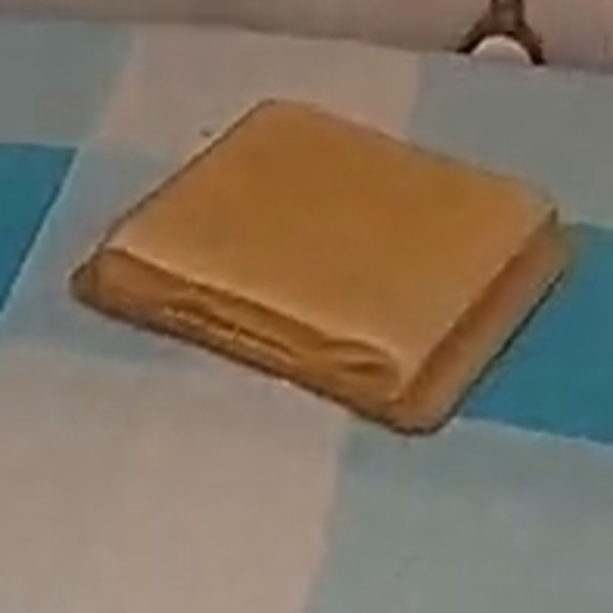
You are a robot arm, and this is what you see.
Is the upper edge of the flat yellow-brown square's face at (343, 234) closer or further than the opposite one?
further
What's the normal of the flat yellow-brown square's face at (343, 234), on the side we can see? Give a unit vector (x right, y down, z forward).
x=0.07, y=-0.81, z=-0.58
